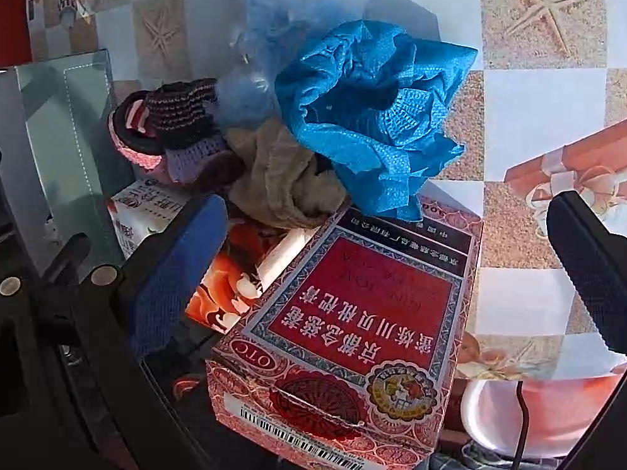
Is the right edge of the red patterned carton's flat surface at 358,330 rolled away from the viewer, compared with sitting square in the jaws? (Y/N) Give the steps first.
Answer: Normal (right, down, forward): (0.19, -0.72, -0.67)
Line between the fingertips: (0.98, 0.04, -0.18)
Result: Y
